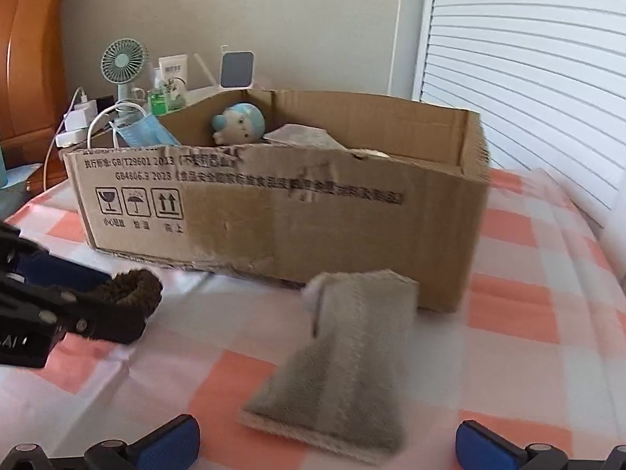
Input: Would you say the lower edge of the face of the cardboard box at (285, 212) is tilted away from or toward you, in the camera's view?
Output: away
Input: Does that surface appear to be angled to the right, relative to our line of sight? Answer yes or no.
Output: no
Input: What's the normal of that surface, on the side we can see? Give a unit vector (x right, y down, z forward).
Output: x=-0.32, y=0.45, z=-0.83
